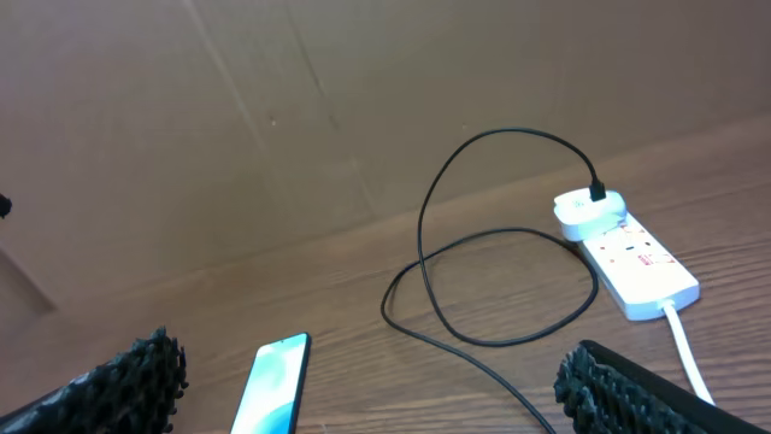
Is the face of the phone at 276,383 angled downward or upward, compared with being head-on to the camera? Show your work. Normal (right, down, forward): [-0.38, -0.81, -0.45]
Result: Up.
